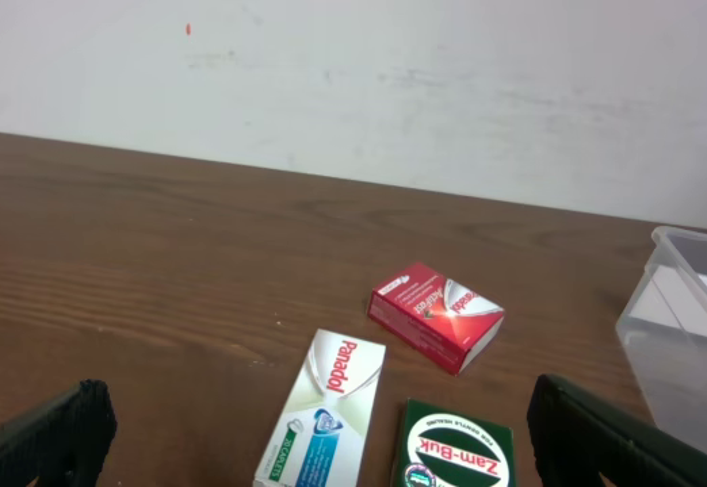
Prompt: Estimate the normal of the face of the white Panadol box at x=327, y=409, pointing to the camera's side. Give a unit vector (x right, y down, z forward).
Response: [0.14, -0.85, -0.51]

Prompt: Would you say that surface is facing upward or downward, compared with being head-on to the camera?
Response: Up

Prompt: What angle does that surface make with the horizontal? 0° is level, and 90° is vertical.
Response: 1 deg

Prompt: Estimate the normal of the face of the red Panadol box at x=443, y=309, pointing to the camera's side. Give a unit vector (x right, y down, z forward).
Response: [0.15, -0.83, -0.54]

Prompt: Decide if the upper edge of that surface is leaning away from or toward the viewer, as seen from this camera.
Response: Away

